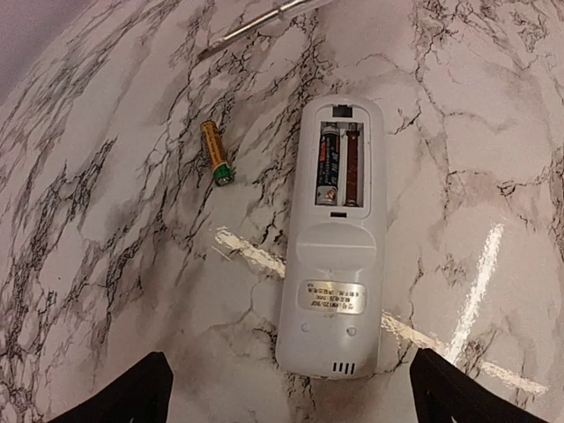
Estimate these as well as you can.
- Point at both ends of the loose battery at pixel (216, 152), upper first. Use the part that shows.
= (206, 121) and (226, 184)
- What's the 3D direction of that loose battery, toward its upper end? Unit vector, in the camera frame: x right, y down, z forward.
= (-0.35, -0.86, 0.37)
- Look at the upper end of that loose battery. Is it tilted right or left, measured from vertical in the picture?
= Left
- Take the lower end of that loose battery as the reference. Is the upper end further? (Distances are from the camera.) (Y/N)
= Y
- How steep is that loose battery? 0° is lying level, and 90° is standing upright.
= 1°
